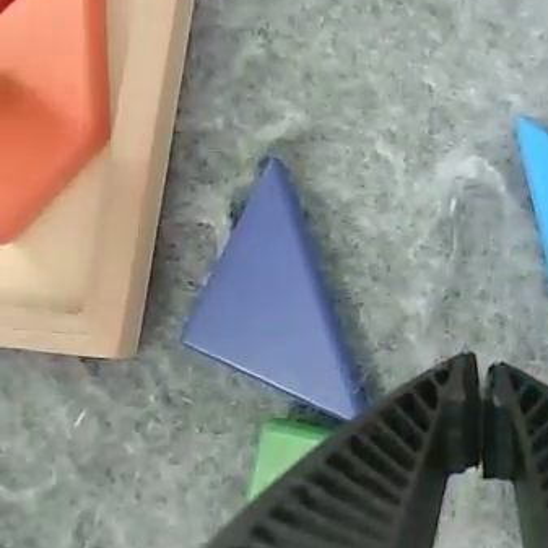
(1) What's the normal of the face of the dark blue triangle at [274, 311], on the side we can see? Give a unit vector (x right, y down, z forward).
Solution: (-0.30, -0.06, -0.95)
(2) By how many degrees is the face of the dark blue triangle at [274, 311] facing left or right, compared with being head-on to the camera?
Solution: Left by 18 deg
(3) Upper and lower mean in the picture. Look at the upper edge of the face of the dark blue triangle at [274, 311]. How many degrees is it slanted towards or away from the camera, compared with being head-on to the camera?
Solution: 0 deg
